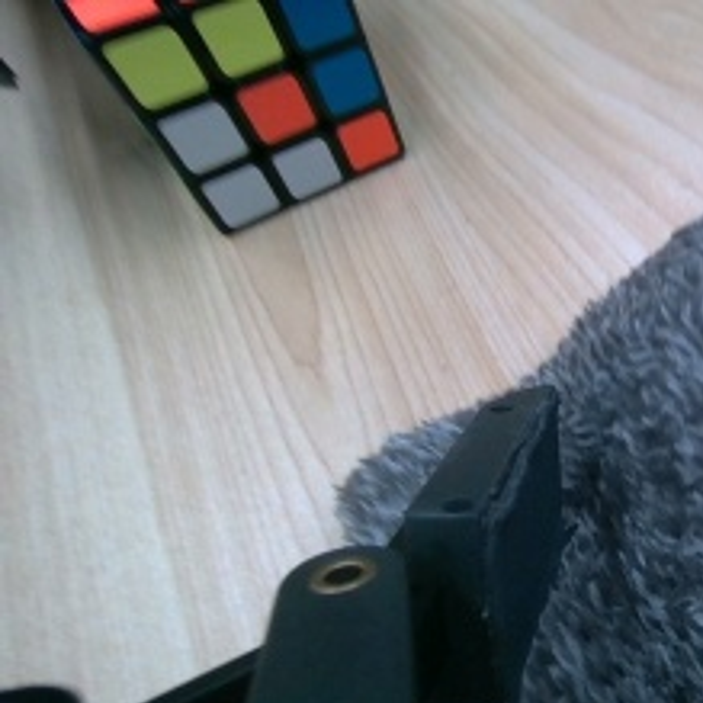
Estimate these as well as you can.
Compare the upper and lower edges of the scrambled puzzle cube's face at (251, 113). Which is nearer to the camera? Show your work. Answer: Normal (right, down, forward): x=0.36, y=0.59, z=-0.73
Result: Upper
